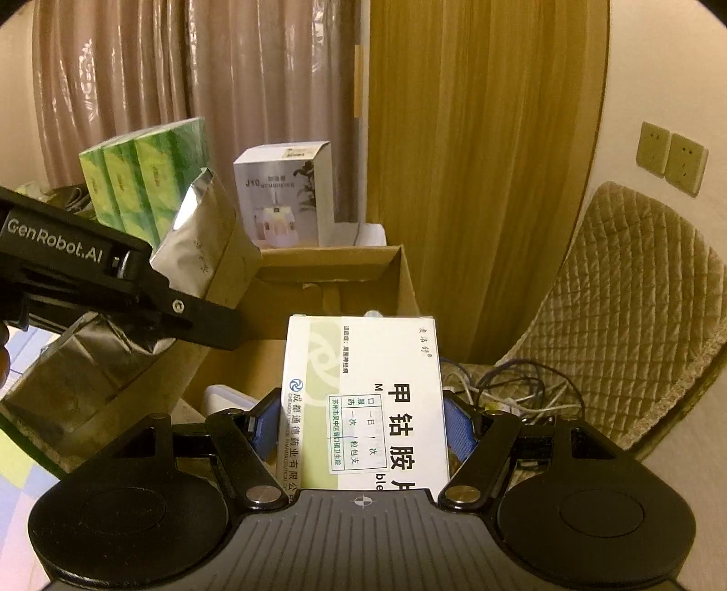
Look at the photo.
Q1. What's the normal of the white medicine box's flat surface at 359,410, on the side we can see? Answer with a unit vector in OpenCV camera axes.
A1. (0.03, -0.58, -0.81)

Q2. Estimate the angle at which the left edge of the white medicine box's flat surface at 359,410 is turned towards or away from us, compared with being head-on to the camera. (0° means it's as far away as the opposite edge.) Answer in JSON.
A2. {"direction": "towards", "degrees": 1}

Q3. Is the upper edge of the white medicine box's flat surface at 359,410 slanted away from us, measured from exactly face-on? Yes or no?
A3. Yes.

